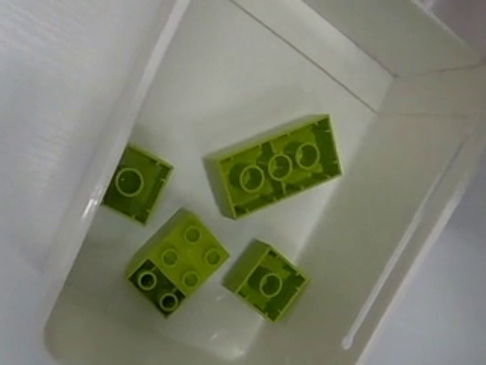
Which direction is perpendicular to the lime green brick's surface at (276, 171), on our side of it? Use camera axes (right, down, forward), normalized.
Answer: (0.37, 0.05, -0.93)
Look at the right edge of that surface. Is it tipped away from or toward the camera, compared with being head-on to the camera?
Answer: Away
